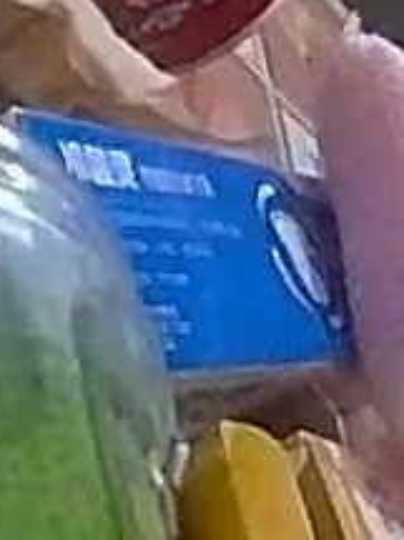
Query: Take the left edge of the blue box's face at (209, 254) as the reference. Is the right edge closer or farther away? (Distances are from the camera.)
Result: Farther away
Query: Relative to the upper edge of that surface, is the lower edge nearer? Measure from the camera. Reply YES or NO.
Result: YES
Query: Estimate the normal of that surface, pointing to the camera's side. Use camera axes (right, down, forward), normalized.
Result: [0.82, -0.43, -0.38]
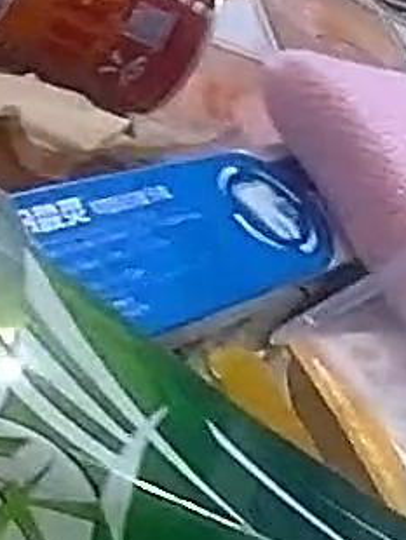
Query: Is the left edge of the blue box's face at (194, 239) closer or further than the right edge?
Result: Closer
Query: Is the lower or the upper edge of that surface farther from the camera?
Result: The upper edge
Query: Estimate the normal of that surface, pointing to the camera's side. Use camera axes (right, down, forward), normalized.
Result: [0.53, -0.63, -0.56]
